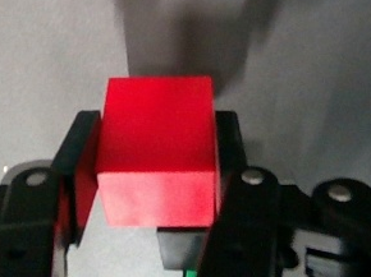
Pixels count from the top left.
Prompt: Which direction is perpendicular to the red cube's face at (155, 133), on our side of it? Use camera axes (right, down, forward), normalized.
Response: x=-0.03, y=-0.50, z=-0.86

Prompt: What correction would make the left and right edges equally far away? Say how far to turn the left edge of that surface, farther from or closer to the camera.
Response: Turn it 5 degrees closer to the camera.

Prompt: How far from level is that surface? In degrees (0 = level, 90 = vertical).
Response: 84 degrees.

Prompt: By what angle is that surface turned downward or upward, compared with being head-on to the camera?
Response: 31 degrees up.

